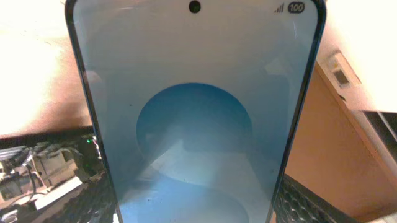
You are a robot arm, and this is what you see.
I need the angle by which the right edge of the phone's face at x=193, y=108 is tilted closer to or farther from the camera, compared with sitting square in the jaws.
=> Closer to the camera by 2°.
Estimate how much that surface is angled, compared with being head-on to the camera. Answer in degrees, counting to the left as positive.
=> 4
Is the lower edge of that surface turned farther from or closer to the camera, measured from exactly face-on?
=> Farther from the camera.
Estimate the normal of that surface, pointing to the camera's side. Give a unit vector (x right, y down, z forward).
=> x=-0.04, y=0.42, z=-0.91
